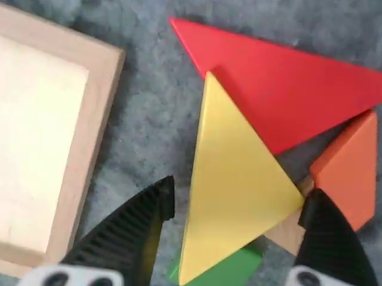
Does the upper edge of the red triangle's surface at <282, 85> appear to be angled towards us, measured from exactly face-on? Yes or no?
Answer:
yes
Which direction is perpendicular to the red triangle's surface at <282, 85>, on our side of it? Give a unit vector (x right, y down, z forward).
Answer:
(-0.01, 0.33, -0.94)
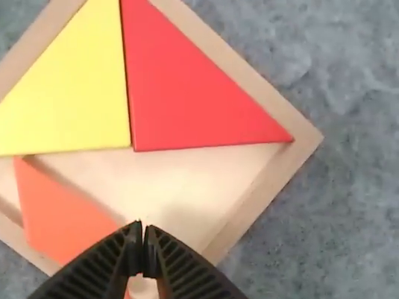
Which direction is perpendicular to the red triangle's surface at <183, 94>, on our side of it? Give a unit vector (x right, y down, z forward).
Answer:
(0.24, 0.00, -0.97)
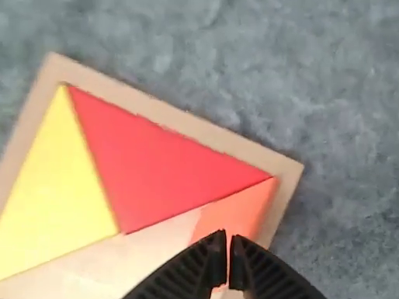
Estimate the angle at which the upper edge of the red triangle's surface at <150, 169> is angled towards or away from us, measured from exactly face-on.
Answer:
away by 2°
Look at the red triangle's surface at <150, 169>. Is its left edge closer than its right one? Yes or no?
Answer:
no
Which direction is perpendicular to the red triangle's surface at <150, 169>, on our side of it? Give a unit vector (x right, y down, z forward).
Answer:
(-0.11, -0.09, -0.99)
